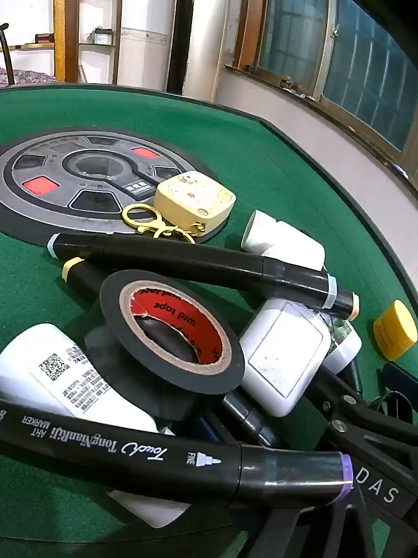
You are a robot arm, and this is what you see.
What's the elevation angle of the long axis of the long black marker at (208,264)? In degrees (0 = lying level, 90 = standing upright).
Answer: 17°
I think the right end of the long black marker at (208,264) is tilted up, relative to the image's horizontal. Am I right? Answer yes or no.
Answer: no
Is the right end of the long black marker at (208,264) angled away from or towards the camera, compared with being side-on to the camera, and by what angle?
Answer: 7° towards the camera
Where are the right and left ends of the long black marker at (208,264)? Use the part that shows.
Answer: (360,304) and (48,241)
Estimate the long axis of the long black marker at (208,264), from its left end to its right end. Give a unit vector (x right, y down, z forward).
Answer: x=0.98, y=0.18, z=-0.08
